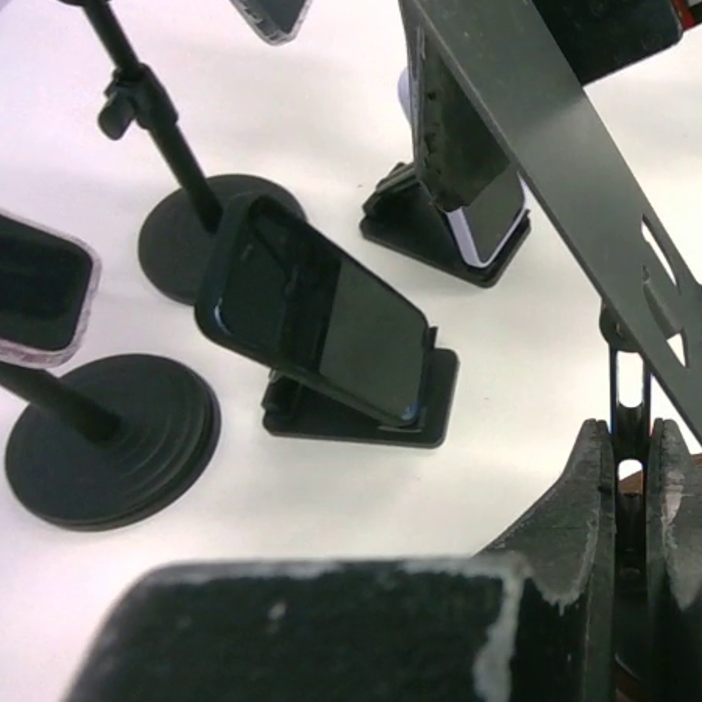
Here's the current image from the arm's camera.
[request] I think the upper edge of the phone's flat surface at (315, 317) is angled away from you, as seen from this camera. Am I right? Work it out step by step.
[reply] Normal (right, down, forward): x=0.78, y=-0.10, z=-0.61
Result: Yep.
